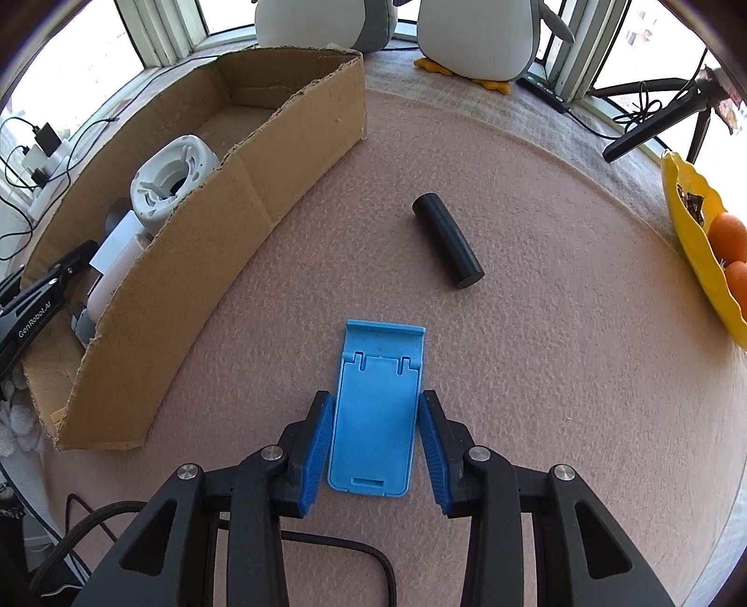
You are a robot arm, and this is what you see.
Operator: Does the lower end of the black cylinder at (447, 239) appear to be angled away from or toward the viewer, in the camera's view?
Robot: Toward.
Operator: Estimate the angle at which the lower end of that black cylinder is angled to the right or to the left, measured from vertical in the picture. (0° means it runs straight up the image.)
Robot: Right by 30°.
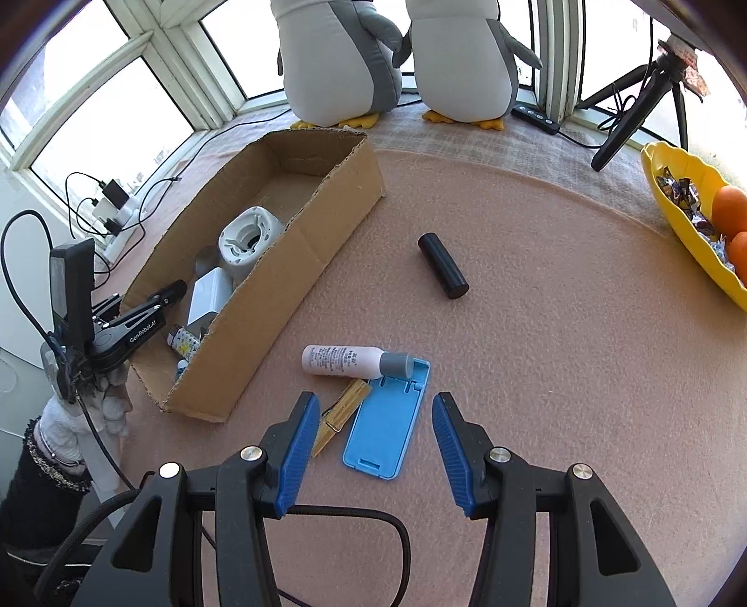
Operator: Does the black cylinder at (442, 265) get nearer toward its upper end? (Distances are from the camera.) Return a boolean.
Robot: False
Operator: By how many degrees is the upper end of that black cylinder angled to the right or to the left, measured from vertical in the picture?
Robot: Left by 29°.
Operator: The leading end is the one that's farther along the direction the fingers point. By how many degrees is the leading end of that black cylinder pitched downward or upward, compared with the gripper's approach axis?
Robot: Up by 48°.
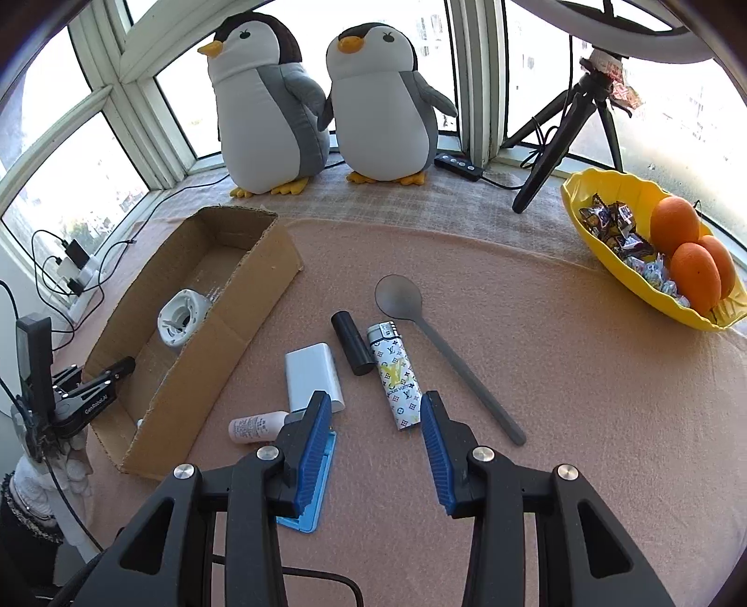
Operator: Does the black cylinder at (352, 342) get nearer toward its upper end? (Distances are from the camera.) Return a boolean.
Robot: False
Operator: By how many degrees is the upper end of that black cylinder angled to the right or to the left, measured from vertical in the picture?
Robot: Left by 27°.
